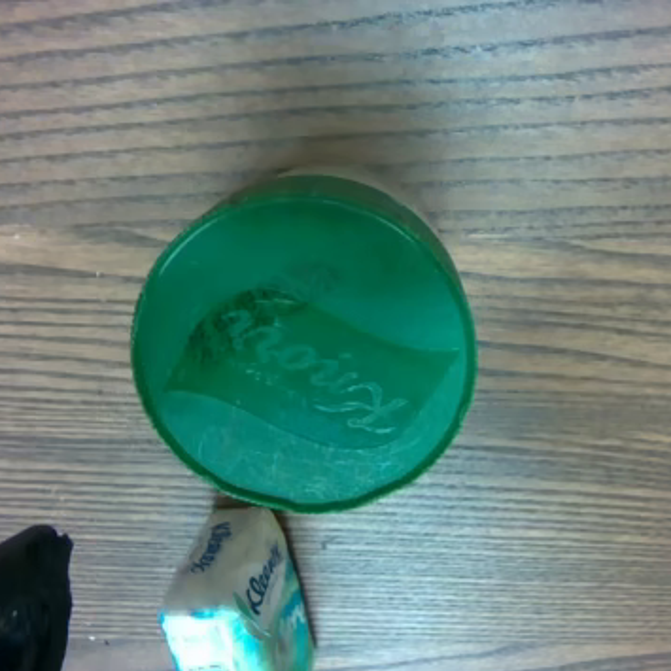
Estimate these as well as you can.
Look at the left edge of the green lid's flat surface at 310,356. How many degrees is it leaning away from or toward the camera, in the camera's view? away from the camera by 5°
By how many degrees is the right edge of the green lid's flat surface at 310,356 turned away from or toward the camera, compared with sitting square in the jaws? away from the camera by 2°
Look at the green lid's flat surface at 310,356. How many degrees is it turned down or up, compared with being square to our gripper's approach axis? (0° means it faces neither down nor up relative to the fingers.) up by 7°
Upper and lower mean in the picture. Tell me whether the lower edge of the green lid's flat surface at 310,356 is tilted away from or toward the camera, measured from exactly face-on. away from the camera
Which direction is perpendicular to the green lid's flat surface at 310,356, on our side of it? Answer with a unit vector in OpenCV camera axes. [-0.05, 0.29, -0.96]
